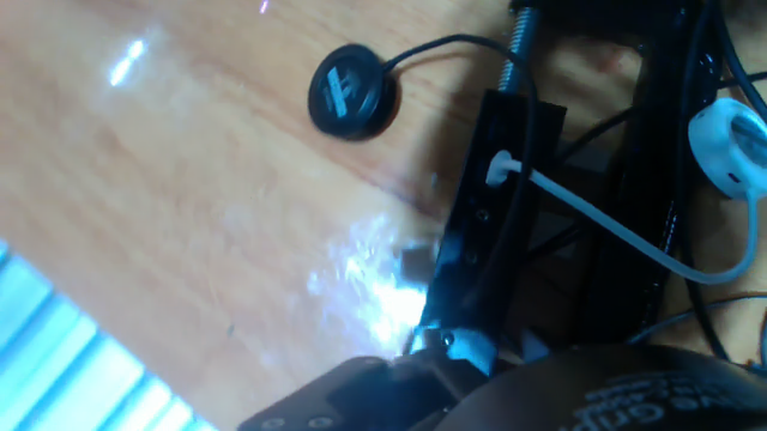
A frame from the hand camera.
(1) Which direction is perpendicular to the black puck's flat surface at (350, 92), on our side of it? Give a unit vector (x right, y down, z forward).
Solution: [-0.53, -0.18, -0.83]
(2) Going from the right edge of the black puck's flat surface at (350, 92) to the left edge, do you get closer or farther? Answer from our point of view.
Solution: Farther
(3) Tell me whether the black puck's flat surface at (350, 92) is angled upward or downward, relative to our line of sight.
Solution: Up
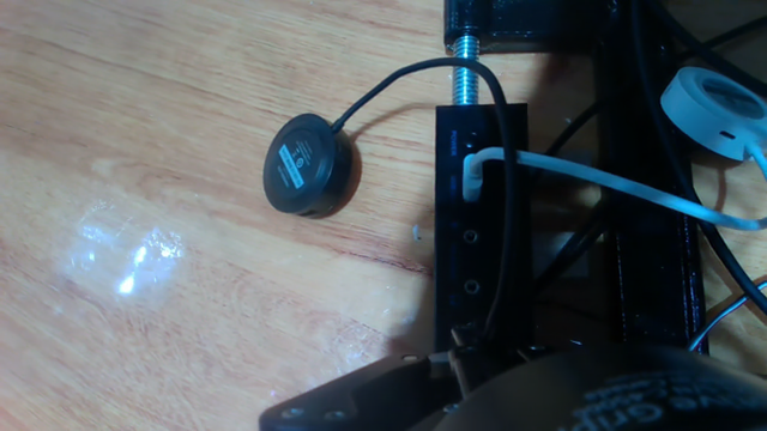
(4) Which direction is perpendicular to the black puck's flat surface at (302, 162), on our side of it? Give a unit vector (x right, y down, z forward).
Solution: [-0.57, -0.26, -0.78]
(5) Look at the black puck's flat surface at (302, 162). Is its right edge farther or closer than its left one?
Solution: Closer
